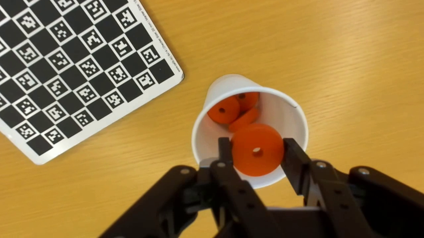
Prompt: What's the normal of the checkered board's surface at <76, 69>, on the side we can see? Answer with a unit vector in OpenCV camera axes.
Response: x=0.11, y=0.35, z=-0.93

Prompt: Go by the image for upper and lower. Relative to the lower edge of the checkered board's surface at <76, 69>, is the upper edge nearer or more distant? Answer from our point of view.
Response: nearer

